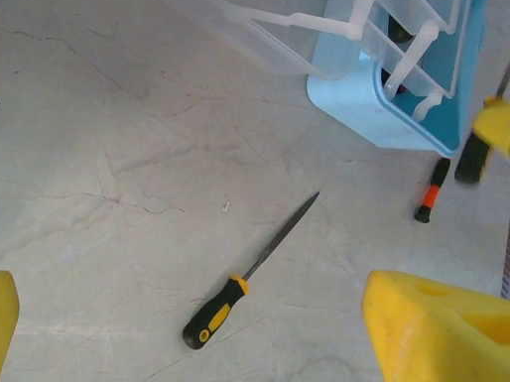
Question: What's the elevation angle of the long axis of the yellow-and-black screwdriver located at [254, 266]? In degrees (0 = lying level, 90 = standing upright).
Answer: 6 degrees

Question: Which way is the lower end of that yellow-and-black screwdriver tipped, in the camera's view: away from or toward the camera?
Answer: toward the camera

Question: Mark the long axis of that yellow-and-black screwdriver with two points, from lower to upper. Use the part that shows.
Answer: [187, 345] and [318, 191]

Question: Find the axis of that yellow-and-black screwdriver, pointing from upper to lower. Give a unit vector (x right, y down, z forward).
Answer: [-0.56, 0.57, -0.60]

